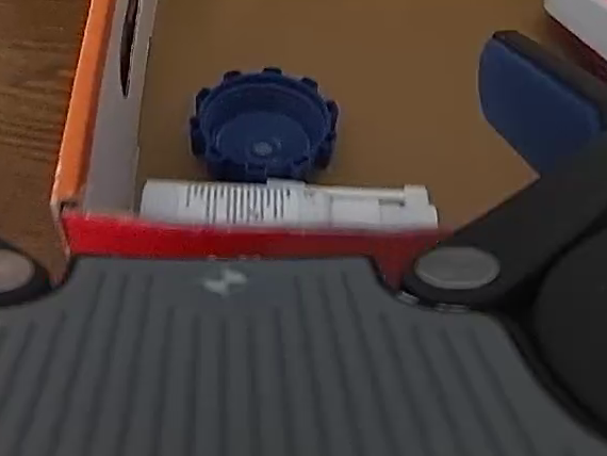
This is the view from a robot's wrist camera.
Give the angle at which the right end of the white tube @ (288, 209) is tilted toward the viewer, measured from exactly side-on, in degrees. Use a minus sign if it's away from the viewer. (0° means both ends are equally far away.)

-3

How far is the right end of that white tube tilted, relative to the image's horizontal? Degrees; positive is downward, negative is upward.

0

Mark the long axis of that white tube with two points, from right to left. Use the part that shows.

(438, 206) and (139, 204)

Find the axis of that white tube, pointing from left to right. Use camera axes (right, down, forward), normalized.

x=1.00, y=0.01, z=0.06

